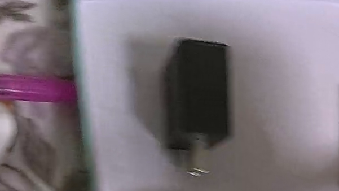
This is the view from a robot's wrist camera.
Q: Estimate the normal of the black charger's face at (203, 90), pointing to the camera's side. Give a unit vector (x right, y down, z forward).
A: (0.23, -0.29, -0.93)
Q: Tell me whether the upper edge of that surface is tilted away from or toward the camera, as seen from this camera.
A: away
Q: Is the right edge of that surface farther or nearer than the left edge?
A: farther
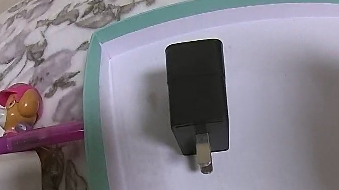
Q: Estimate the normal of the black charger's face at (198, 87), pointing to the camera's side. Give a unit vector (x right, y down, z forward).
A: (-0.23, -0.51, -0.83)
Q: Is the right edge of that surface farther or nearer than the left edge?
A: nearer
